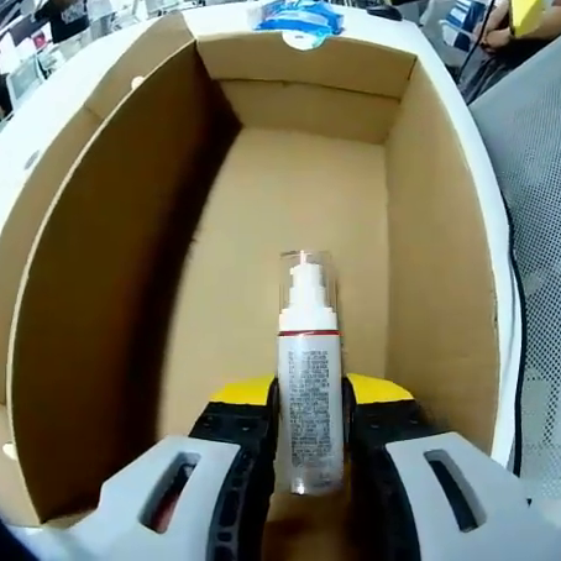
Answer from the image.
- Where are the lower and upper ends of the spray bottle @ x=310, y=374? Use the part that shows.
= x=317, y=494 and x=305, y=251
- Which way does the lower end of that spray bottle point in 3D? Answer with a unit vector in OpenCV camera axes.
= [-0.01, 0.91, -0.42]
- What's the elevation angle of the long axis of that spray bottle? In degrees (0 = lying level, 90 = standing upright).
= 7°
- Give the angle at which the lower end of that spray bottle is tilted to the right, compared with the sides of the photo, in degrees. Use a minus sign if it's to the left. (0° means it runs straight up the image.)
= 3
